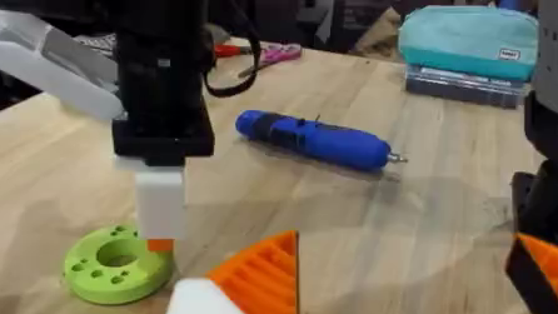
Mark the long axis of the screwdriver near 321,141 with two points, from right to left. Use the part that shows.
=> 406,163 and 237,120
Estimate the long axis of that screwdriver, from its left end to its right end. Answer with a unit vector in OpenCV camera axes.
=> x=0.87, y=0.24, z=-0.42
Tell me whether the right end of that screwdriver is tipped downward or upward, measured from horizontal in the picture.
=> down
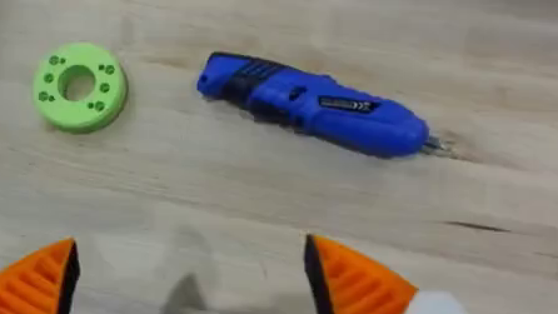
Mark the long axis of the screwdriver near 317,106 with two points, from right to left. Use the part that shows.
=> 444,150 and 202,67
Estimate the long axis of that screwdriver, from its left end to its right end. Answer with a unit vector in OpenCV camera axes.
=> x=0.93, y=0.36, z=-0.05
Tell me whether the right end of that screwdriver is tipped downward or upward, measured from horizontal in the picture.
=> down
